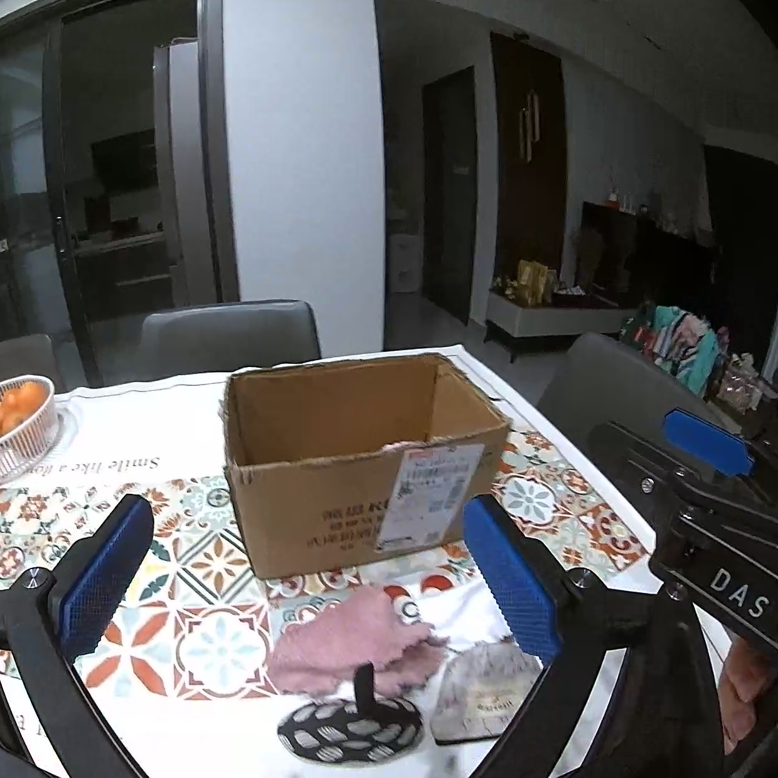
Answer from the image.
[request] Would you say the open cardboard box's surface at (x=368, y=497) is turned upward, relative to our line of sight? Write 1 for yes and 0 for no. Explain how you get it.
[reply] Normal (right, down, forward): x=0.34, y=0.50, z=-0.80
Result: 0
